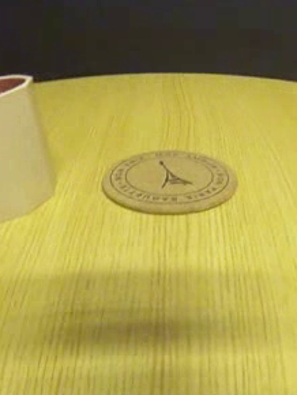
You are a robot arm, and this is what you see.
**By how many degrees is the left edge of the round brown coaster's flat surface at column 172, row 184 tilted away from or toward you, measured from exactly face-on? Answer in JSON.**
{"direction": "away", "degrees": 2}

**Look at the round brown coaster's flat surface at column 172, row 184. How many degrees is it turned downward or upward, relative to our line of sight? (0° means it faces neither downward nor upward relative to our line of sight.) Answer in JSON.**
{"direction": "up", "degrees": 57}

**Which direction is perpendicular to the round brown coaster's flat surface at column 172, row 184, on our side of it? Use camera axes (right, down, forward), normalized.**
[-0.06, -0.82, -0.57]

